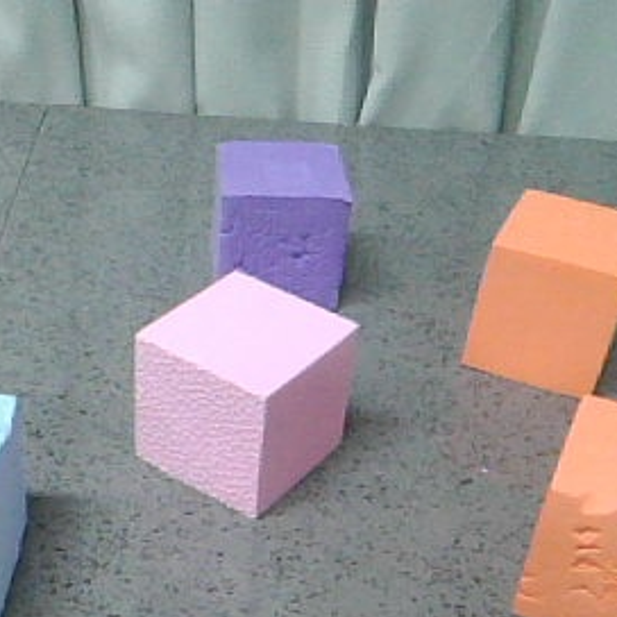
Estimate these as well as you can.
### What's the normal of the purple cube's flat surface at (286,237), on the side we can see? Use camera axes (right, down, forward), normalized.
x=0.11, y=0.55, z=-0.83

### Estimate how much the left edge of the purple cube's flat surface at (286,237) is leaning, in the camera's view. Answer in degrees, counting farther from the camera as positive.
-7

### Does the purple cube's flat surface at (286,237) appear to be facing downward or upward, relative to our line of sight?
down

